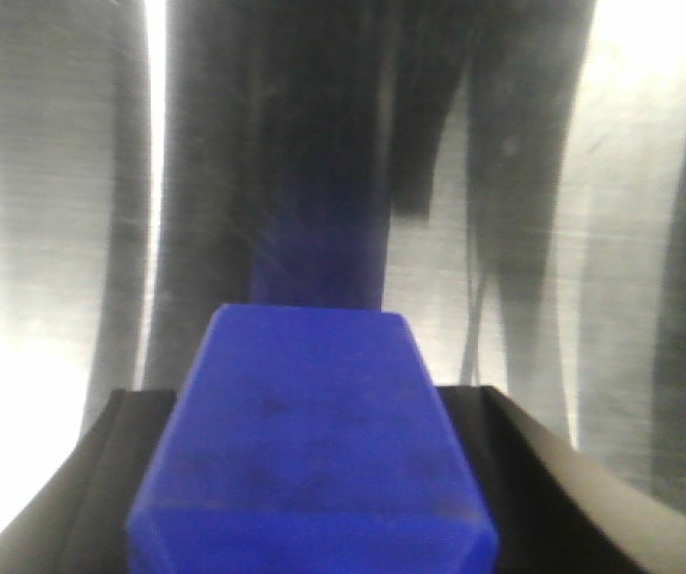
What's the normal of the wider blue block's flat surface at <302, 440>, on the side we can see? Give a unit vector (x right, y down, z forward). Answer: (0.06, -0.92, -0.38)
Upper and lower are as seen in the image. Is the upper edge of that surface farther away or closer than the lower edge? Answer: farther away
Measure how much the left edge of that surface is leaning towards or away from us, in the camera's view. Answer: towards by 4 deg
